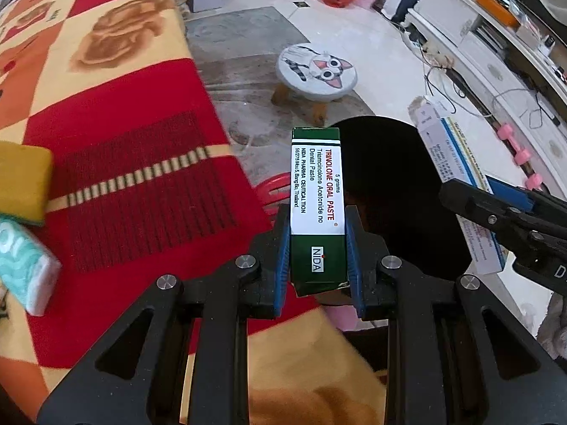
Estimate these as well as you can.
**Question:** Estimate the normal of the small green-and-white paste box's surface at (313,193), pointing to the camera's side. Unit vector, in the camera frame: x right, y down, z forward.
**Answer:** x=-0.02, y=-0.23, z=-0.97

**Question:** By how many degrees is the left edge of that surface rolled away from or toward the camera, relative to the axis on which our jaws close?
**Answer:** Toward the camera by 5°

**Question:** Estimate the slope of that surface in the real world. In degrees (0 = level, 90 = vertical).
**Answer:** 11°

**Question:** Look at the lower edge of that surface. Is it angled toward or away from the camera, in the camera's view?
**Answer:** Toward the camera

